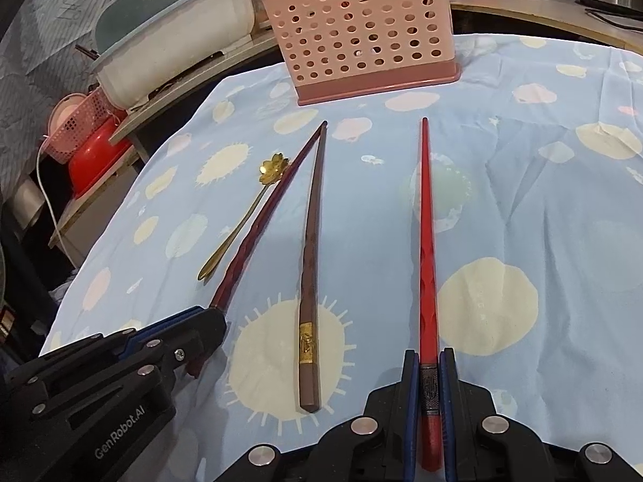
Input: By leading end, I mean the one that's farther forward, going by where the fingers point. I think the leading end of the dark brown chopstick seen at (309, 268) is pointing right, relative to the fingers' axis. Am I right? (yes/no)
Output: no
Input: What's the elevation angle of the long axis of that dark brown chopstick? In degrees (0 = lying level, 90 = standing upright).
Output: 1 degree
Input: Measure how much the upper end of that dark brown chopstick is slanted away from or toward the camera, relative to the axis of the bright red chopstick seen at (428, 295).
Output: away by 4 degrees
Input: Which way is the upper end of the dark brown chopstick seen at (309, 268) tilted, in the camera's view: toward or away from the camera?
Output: away
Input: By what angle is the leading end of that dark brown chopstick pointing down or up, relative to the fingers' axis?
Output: up by 37 degrees
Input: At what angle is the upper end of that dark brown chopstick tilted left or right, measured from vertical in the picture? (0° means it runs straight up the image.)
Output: right by 3 degrees
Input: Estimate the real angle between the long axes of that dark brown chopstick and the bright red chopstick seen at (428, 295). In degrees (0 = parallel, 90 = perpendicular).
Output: 10 degrees
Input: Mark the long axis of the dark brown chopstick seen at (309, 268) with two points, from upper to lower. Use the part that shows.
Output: (324, 125) and (311, 412)
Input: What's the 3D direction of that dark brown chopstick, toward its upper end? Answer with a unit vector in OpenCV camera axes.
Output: [0.02, -0.70, 0.72]
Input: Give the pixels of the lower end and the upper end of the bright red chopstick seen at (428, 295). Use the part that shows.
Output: (431, 471) and (425, 118)
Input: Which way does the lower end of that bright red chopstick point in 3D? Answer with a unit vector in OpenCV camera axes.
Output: [-0.19, 0.72, -0.67]
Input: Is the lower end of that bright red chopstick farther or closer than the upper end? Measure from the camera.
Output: closer
